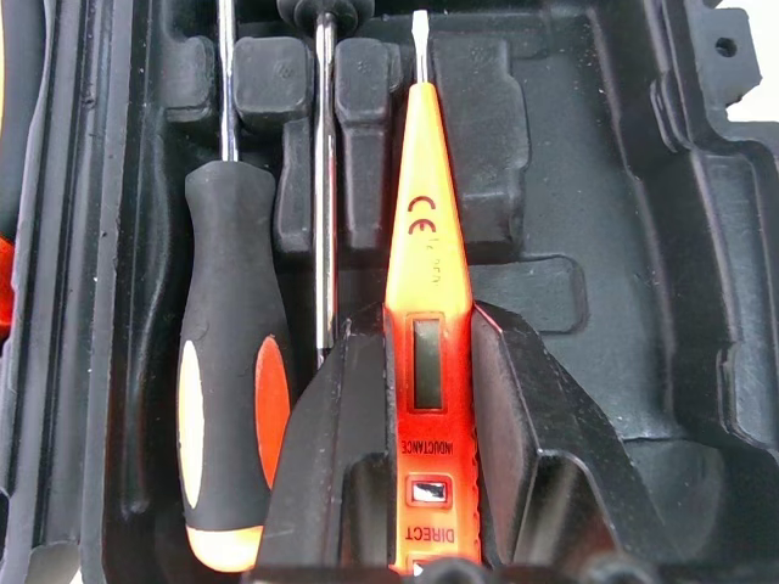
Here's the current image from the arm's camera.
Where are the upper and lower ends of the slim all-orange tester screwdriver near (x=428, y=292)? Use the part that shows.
(x=418, y=11) and (x=437, y=574)
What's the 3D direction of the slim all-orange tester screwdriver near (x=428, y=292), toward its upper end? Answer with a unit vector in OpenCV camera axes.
x=-0.01, y=-0.97, z=0.25
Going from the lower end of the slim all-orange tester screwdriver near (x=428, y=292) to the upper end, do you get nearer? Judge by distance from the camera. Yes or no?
No.
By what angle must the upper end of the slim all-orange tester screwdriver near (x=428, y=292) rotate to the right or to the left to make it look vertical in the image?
Turn it 2° to the right.
